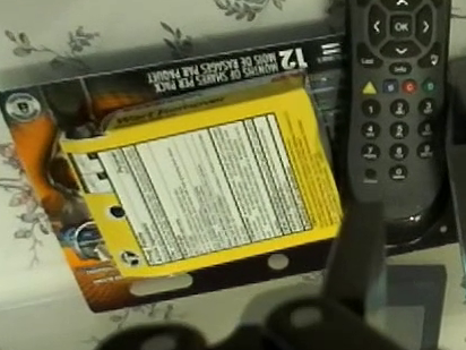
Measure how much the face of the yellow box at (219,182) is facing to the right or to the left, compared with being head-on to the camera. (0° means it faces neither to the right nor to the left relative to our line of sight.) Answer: 3 degrees left
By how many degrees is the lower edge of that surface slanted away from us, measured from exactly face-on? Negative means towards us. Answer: 36
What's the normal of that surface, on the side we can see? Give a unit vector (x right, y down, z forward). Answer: [-0.04, 0.57, -0.82]
